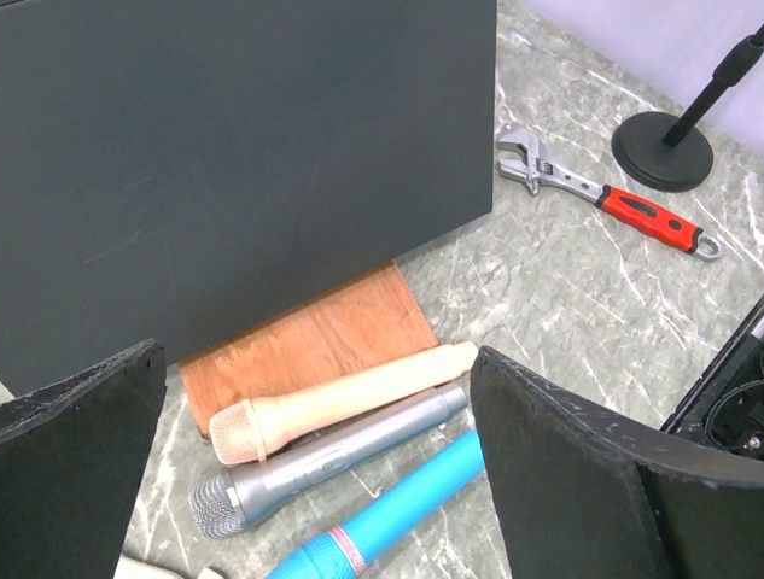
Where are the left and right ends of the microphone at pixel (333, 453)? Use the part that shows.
(194, 520) and (463, 390)
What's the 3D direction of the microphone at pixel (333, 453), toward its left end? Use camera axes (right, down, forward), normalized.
(-0.86, 0.33, -0.39)
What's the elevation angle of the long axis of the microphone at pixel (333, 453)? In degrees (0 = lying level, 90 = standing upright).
6°.
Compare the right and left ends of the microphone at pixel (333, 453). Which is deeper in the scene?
Right.
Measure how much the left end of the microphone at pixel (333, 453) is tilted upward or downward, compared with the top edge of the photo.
Down by 26°.
